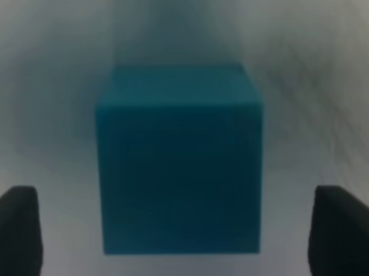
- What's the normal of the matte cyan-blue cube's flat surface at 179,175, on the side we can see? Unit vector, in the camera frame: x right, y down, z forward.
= x=0.01, y=0.32, z=-0.95
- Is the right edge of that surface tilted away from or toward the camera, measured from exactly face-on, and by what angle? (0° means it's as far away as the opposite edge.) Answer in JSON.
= {"direction": "none", "degrees": 0}
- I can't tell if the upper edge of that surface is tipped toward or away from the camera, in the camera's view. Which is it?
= Toward.
